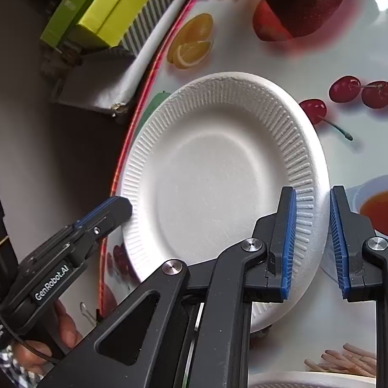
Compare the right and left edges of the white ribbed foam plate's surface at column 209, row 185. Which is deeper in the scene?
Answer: Left.
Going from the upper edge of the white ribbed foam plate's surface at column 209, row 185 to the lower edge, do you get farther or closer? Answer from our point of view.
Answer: Closer.
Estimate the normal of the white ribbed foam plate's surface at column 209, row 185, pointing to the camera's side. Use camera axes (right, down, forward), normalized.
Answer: (-0.71, -0.11, -0.69)
